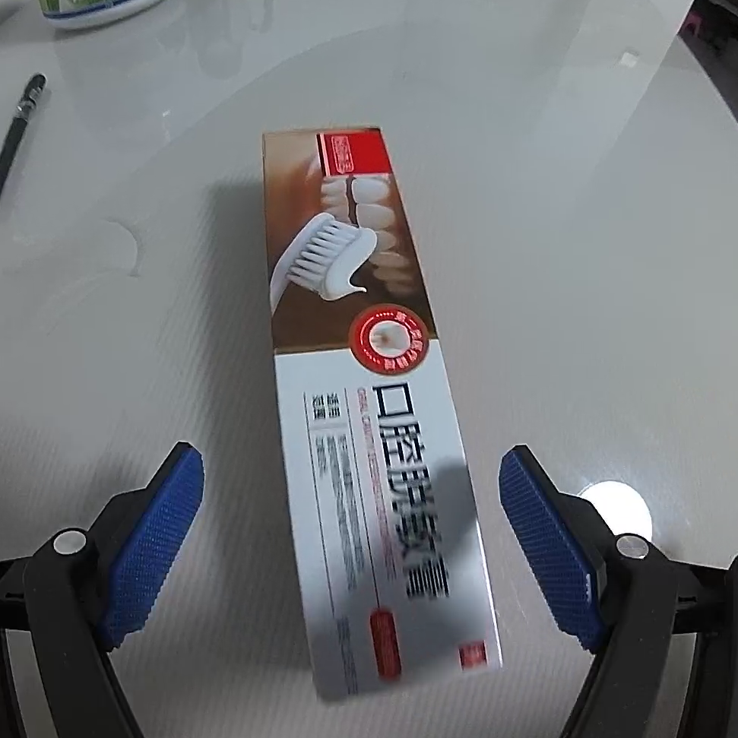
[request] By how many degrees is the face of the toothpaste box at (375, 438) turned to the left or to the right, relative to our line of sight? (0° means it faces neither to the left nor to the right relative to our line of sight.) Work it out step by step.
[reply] Normal (right, down, forward): (0.11, -0.39, -0.92)
Result: 7° right
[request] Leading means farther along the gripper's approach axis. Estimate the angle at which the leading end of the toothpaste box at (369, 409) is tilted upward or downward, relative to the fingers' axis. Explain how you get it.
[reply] Ends: upper (322, 124); lower (415, 690)
Axis, lower to upper (right, down, forward): (-0.15, -0.92, 0.37)
Fingers: (-0.04, -0.35, 0.94)
Result: 47° up
